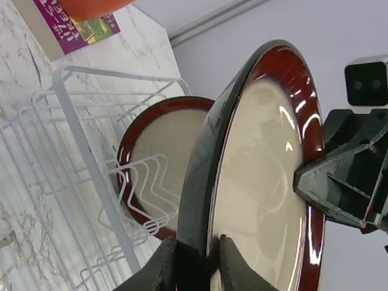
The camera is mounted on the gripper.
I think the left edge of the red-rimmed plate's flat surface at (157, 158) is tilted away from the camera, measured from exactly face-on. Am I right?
yes

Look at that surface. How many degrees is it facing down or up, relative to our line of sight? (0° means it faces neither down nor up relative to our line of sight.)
down by 6 degrees

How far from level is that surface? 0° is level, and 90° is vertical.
78 degrees

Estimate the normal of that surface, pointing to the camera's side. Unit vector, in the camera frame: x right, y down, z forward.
(-0.13, 0.05, -0.99)

